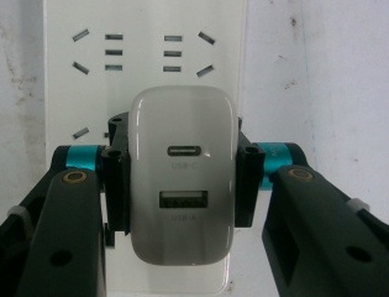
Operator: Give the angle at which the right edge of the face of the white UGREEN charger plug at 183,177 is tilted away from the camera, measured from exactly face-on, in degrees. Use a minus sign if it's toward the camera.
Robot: 6
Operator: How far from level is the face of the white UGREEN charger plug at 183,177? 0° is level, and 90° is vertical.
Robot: 2 degrees
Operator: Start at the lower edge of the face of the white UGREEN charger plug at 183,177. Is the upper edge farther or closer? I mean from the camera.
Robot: closer
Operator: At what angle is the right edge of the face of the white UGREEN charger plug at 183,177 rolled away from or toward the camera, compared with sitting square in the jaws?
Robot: toward the camera by 1 degree
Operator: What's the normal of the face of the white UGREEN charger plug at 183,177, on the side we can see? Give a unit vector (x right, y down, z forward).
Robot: (0.14, 0.10, -0.98)
